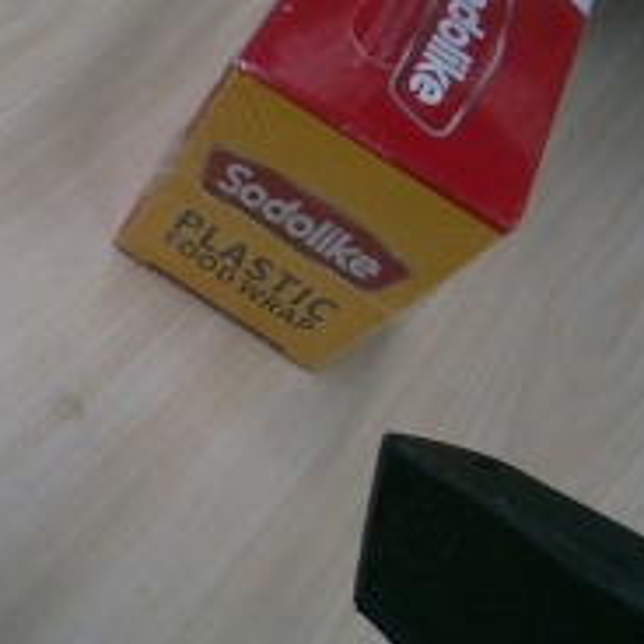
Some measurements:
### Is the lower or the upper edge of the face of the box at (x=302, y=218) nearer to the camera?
upper

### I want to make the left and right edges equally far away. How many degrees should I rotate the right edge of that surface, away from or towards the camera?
turn it 16 degrees away from the camera

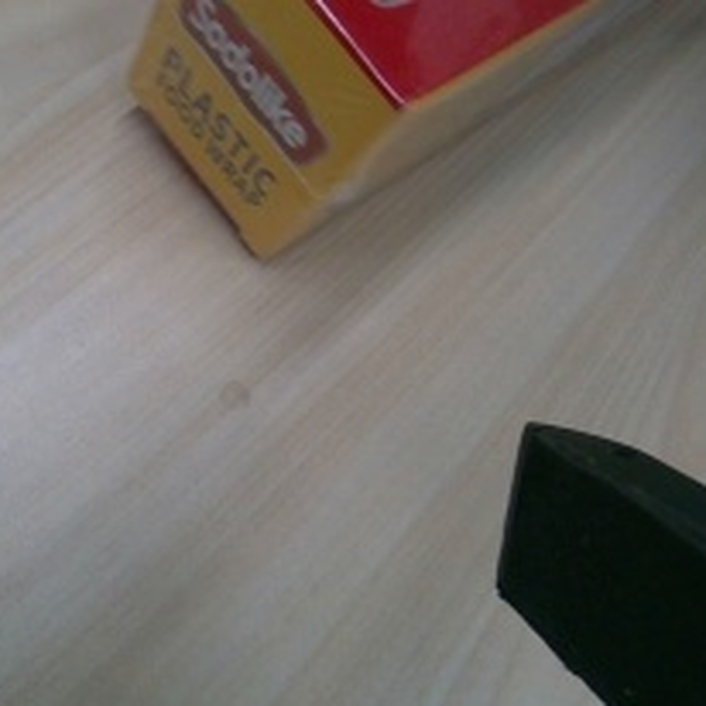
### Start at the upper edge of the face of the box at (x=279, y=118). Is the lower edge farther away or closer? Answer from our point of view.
farther away

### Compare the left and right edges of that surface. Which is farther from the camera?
left

